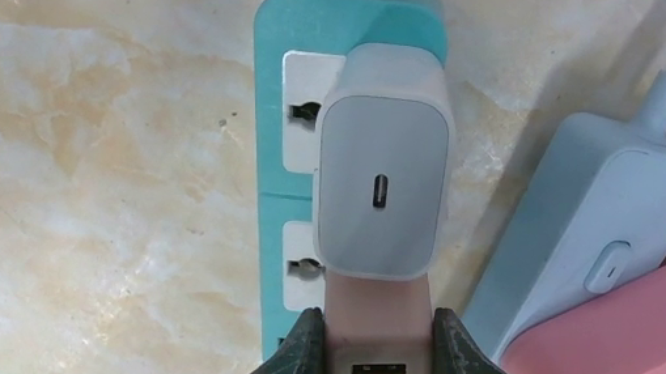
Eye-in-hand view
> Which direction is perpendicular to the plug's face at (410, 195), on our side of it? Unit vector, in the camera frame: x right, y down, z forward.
x=-0.13, y=0.41, z=-0.90
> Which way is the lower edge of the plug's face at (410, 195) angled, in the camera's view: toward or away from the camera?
away
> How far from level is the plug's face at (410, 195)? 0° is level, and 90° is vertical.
2°
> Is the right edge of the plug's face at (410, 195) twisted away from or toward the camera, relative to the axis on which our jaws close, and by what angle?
1° toward
